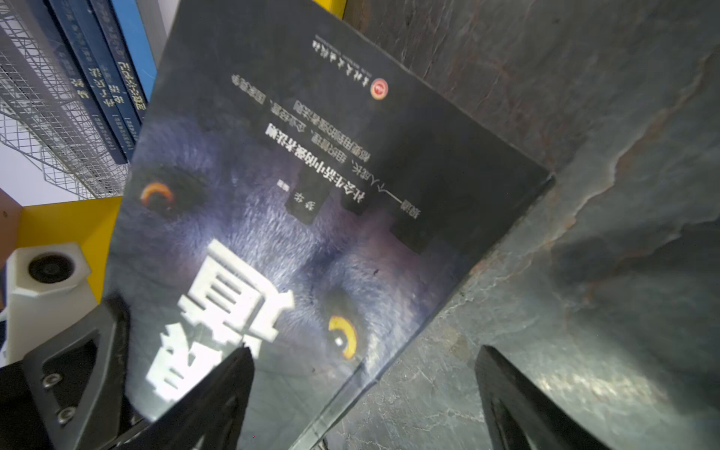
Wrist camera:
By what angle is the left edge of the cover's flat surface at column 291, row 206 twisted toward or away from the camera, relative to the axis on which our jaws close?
16 deg away

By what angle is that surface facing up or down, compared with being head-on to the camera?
13 deg down

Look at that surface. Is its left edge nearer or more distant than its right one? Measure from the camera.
More distant

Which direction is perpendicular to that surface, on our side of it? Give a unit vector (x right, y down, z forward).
(-0.27, 0.26, -0.93)

